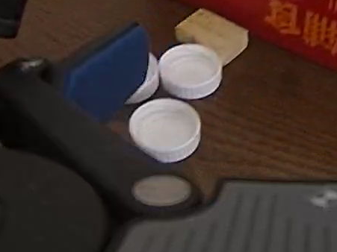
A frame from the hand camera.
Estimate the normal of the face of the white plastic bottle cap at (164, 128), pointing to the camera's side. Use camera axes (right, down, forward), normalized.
x=-0.04, y=-0.58, z=-0.81
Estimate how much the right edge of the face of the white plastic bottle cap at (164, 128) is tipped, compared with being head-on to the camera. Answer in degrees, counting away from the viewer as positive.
-3
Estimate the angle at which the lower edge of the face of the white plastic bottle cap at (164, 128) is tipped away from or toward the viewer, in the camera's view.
35° toward the viewer
